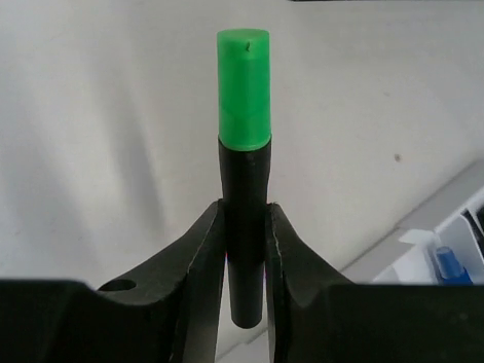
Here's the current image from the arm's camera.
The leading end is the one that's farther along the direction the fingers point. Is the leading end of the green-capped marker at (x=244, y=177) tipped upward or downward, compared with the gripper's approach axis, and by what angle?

up by 71 deg

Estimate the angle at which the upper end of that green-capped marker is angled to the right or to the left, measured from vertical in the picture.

left by 1 deg

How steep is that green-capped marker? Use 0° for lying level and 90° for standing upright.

34 deg

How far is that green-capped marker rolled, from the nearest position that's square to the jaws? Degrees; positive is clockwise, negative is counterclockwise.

0

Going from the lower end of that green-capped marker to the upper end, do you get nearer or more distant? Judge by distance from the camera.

nearer

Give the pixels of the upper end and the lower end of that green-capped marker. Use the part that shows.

(x=241, y=29) and (x=247, y=327)

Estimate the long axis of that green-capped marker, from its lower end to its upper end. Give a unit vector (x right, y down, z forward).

[-0.02, -0.83, -0.56]

